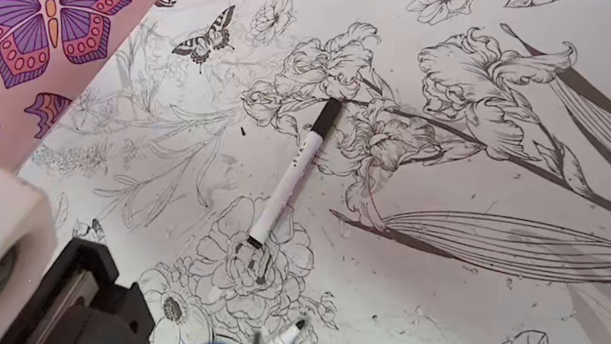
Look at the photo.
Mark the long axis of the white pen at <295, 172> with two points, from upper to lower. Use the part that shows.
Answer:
<337, 99> and <252, 246>
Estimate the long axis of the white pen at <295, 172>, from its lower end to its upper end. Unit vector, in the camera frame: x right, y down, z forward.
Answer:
x=0.52, y=-0.83, z=0.22
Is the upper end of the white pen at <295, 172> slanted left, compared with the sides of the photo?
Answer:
no
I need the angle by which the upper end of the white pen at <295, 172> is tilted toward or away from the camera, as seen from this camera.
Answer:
away by 12°
